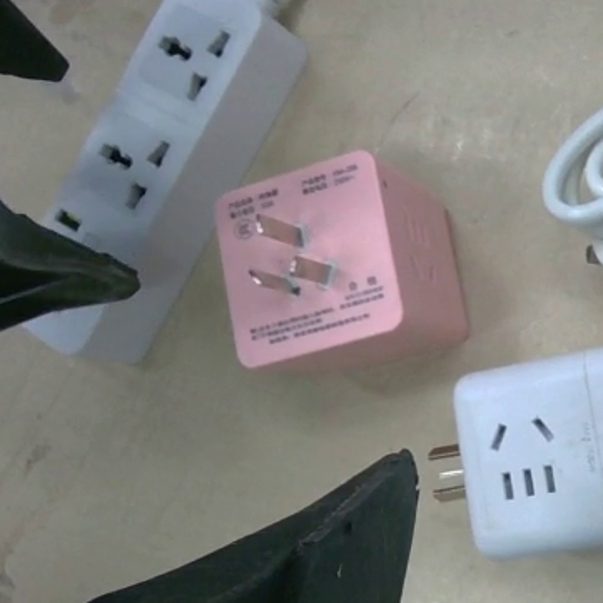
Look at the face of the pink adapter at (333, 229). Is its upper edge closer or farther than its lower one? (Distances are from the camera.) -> Farther.
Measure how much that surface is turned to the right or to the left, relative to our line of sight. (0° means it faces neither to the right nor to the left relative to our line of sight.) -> To the left by 32 degrees.
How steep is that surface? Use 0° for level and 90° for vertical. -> 1 degree.
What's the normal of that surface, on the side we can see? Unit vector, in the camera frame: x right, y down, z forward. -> (-0.55, -0.17, -0.82)
